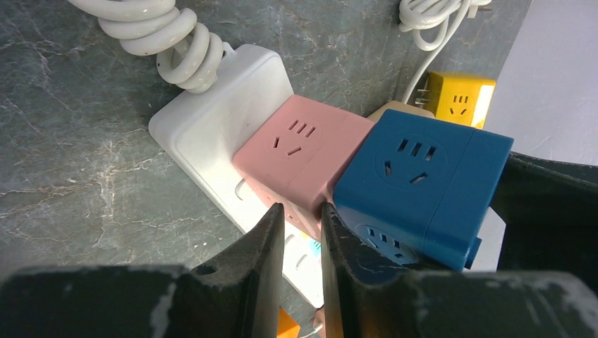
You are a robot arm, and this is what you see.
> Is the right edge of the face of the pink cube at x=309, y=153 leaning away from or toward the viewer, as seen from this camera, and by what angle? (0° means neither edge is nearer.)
Toward the viewer by 17°
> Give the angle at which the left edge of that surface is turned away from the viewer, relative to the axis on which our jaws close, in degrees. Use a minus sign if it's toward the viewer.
15
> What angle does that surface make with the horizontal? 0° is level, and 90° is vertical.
87°
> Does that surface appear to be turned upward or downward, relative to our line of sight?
Upward
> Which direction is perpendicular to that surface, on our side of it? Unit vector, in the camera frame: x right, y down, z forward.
[-0.27, -0.55, -0.79]
